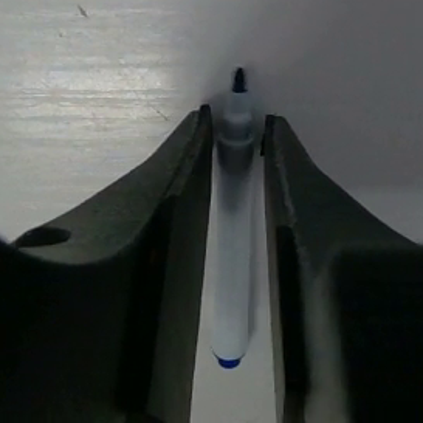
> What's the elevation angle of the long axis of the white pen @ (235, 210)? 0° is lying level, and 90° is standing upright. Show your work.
Ends: lower (230, 368); upper (239, 68)
Axis, upper to lower (right, down, forward): [0.00, 0.81, 0.58]
Up: [-0.10, 0.56, -0.83]
Result: 2 deg
